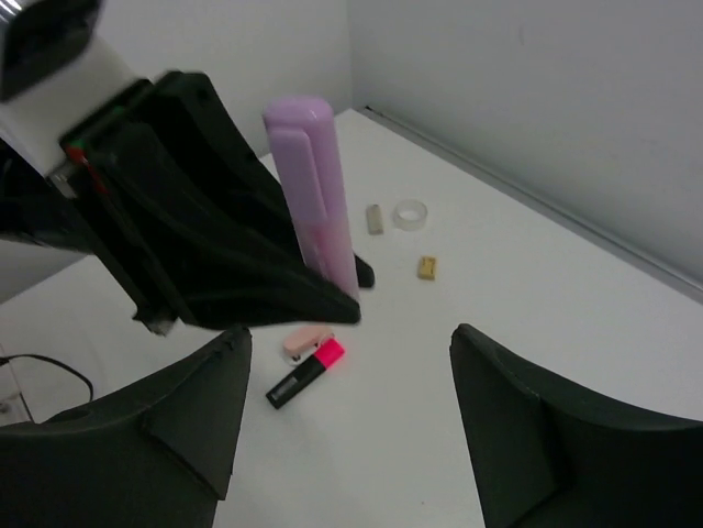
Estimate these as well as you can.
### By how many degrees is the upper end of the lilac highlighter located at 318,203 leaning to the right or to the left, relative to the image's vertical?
Left by 14 degrees

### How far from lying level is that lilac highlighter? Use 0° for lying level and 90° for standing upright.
83 degrees

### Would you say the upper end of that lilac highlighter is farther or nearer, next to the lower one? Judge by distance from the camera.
Nearer

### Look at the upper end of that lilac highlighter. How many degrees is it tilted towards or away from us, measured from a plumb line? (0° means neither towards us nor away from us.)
Away by 5 degrees

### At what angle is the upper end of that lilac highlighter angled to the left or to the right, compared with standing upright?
Left by 4 degrees

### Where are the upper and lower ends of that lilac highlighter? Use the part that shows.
291,96 and 343,303

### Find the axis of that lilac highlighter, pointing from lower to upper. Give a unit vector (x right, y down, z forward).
[-0.14, -0.68, -0.72]

